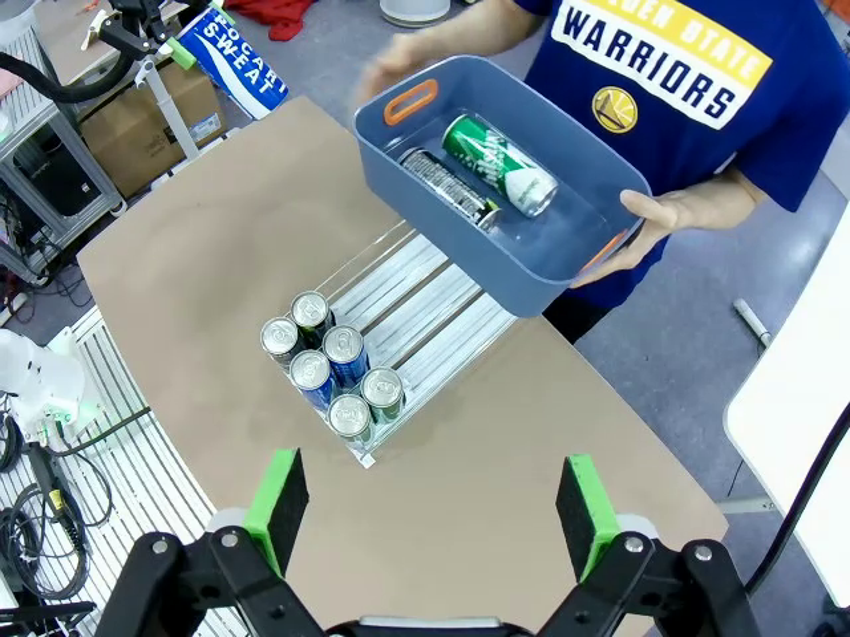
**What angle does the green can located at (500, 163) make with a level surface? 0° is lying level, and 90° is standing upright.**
2°

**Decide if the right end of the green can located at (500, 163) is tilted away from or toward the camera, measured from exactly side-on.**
Toward

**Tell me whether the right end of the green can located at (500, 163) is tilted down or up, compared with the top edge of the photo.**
Down

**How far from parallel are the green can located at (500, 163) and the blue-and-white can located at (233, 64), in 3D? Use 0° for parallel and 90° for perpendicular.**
61°

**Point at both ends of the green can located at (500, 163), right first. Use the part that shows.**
(549, 203) and (451, 124)

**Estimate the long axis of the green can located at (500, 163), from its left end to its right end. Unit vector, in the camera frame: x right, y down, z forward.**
[0.69, 0.69, -0.23]

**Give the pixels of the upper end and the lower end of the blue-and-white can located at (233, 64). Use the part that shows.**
(193, 19) and (273, 109)

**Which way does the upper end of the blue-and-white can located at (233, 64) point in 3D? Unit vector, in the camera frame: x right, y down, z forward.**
[-0.45, -0.50, -0.74]

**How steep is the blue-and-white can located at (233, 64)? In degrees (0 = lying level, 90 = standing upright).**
59°

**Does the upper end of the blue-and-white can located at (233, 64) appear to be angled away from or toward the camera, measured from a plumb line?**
Away

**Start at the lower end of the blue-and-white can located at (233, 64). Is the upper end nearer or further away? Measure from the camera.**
Nearer

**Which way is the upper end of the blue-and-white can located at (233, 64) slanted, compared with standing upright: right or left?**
Left

